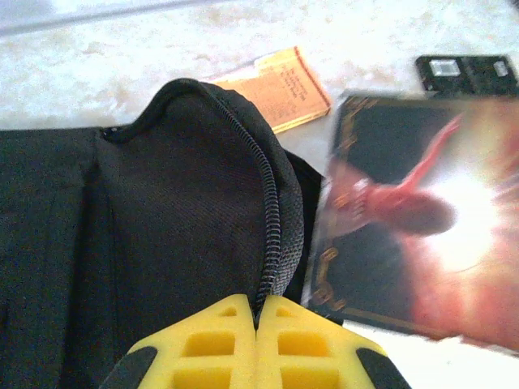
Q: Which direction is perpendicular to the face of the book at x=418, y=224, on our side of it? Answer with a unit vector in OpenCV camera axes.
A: [-0.26, -0.18, -0.95]
